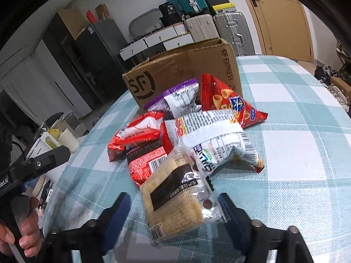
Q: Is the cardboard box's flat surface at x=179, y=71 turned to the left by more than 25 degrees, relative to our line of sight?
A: No
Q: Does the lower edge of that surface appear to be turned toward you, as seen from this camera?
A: No
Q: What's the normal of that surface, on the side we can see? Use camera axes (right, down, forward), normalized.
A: [-0.25, 0.67, -0.70]
